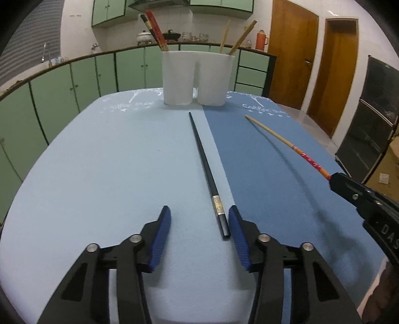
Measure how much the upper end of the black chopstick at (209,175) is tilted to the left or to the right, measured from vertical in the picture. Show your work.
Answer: Ends: upper (189,112); lower (227,238)
Result: to the left by 17°
